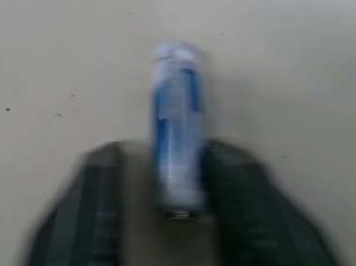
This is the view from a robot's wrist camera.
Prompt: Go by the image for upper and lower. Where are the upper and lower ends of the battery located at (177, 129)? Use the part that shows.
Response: (173, 41) and (180, 217)

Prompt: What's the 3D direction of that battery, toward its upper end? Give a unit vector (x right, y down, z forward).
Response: x=-0.03, y=-0.85, z=0.52

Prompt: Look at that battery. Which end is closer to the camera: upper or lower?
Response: lower

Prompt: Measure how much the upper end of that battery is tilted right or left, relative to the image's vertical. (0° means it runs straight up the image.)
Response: 2 degrees left

